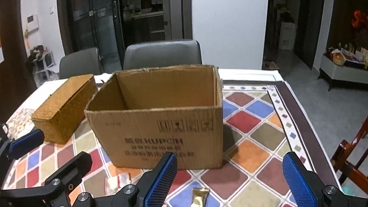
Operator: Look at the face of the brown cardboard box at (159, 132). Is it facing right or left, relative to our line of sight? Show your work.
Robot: Normal (right, down, forward): x=-0.10, y=0.59, z=-0.80
Result: left
